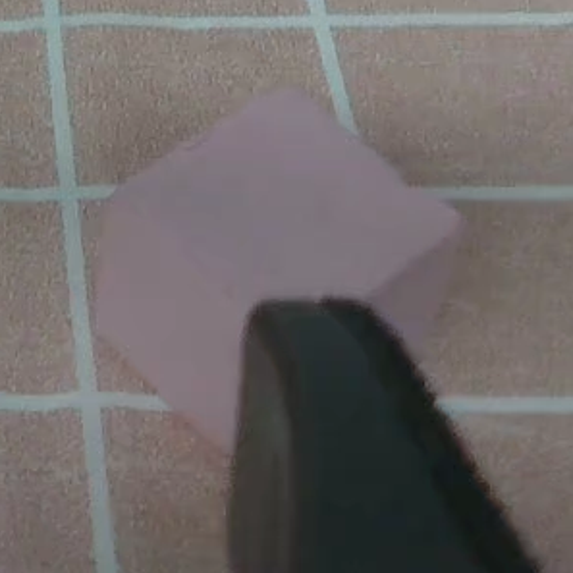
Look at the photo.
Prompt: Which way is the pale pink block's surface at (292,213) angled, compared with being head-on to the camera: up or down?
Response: up

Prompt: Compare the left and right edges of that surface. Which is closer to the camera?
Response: the left edge

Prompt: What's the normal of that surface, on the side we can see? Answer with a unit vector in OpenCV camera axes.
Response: x=0.16, y=-0.60, z=-0.79

